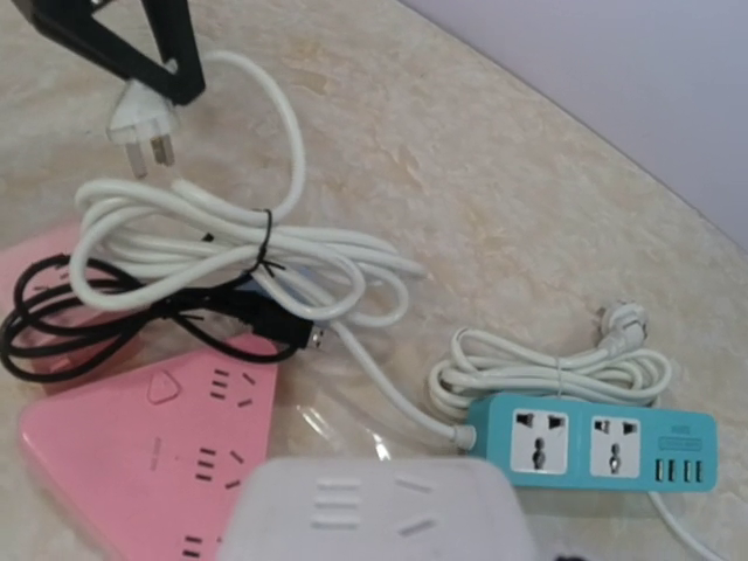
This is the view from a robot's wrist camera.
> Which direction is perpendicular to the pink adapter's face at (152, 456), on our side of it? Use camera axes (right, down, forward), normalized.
[0.43, -0.52, -0.74]
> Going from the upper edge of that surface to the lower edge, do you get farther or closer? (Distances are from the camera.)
closer
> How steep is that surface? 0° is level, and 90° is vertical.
10°
